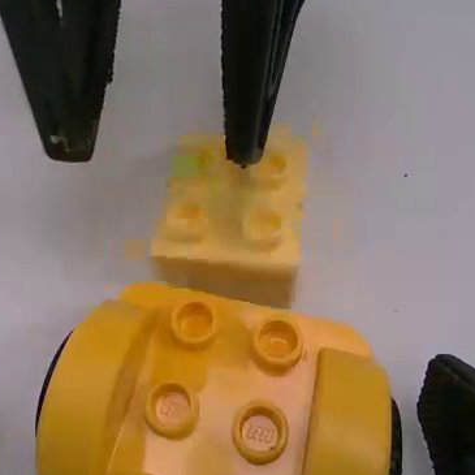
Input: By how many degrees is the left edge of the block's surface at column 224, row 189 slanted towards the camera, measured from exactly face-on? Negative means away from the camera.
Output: -2
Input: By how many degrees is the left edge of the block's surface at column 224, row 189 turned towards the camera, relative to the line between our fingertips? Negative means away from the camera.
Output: -4
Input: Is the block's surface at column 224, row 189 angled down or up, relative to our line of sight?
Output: Up.
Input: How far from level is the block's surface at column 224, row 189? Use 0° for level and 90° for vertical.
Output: 0°.
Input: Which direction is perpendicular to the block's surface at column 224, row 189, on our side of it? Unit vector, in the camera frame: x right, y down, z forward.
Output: x=-0.01, y=-0.50, z=-0.86
